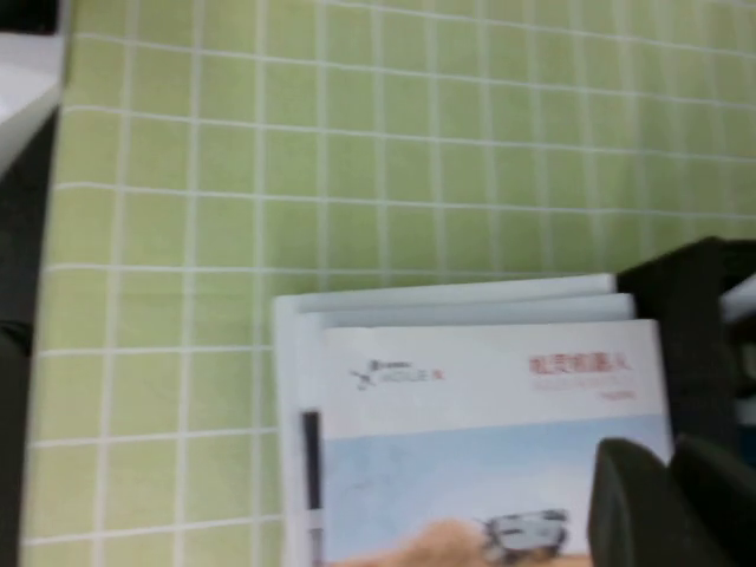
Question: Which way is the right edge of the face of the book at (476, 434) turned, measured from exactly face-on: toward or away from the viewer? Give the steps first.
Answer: Normal (right, down, forward): (0.30, -0.28, -0.91)
Result: Away

